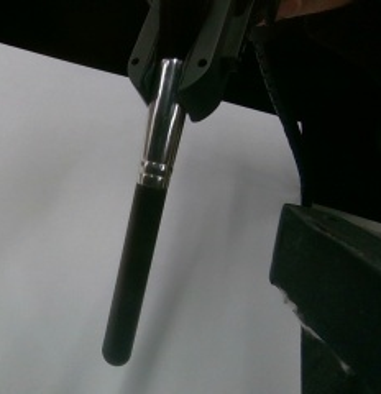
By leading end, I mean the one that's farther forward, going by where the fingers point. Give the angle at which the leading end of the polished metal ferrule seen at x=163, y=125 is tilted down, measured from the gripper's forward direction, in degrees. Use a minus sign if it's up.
-70

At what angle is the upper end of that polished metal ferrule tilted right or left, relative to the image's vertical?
7° right

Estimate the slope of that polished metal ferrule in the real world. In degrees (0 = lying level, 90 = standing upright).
49°

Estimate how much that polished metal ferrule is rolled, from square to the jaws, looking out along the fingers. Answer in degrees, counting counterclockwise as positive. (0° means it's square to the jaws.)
-8

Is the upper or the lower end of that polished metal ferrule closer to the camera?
Lower

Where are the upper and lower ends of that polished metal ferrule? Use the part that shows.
x=170, y=59 and x=155, y=187

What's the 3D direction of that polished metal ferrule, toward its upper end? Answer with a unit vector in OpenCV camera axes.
x=0.11, y=-0.99, z=0.08

